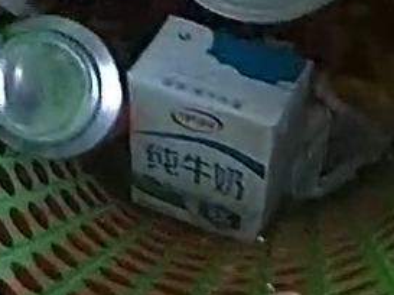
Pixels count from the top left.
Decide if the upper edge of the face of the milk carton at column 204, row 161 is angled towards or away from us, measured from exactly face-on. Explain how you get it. Normal (right, down, forward): [-0.43, 0.74, -0.52]
Result: towards us
